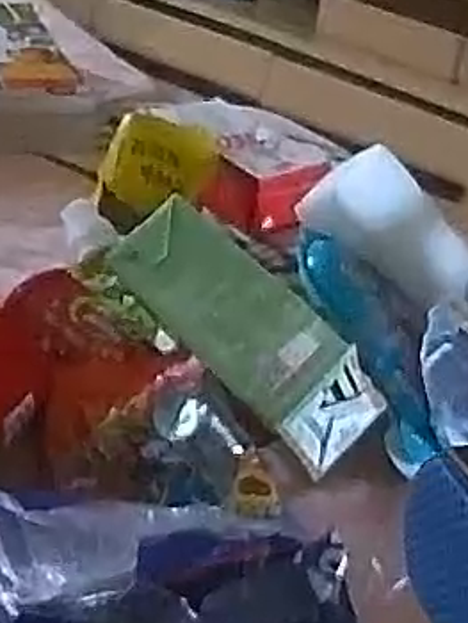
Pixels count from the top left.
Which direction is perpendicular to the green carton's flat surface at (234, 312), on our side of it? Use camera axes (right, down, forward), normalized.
(-0.24, -0.38, -0.89)
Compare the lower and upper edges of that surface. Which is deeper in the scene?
Upper.
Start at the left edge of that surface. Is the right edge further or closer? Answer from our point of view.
Closer.
